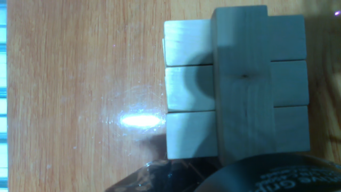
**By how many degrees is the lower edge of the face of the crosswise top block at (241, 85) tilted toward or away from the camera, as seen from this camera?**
Toward the camera by 3°.

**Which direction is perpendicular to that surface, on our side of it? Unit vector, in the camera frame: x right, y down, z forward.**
x=-0.02, y=-0.01, z=-1.00

